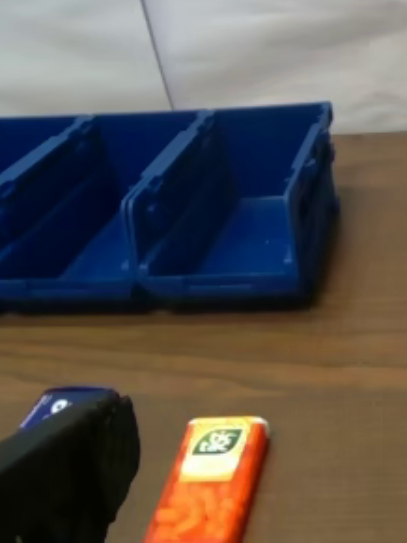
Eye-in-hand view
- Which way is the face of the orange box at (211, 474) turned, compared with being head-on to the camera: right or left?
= left
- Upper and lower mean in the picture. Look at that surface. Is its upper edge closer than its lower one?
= no
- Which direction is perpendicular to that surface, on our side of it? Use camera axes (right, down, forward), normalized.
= (-0.28, -0.79, -0.55)
